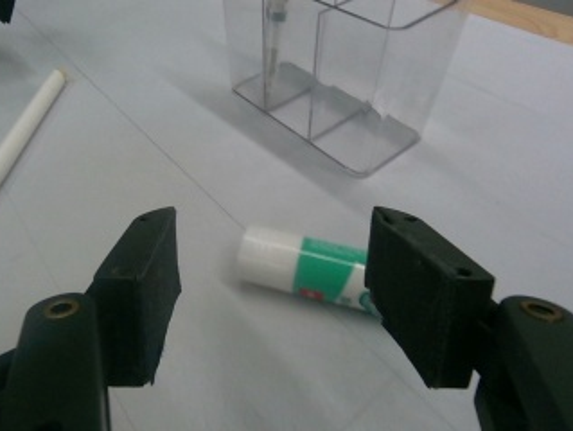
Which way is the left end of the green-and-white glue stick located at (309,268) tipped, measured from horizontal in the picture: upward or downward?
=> upward
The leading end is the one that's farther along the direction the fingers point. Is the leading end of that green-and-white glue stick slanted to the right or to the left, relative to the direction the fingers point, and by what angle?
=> to the left by 71°
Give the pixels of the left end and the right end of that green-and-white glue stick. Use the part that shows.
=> (240,251) and (384,285)
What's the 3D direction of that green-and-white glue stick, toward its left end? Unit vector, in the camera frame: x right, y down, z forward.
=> x=-0.97, y=-0.20, z=0.15
